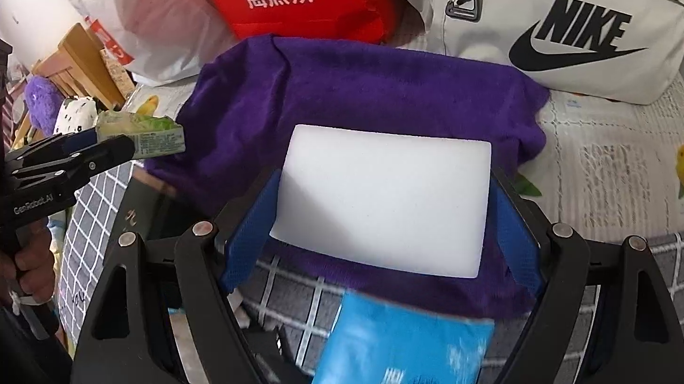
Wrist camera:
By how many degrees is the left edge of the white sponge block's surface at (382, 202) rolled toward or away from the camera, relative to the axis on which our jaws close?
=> Away by 10 deg
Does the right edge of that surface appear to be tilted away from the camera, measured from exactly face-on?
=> No
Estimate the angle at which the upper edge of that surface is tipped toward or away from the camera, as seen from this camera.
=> Away by 3 deg
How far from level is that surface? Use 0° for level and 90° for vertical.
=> 13 deg
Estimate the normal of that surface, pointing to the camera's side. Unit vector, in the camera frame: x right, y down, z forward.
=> x=-0.30, y=-0.09, z=-0.95
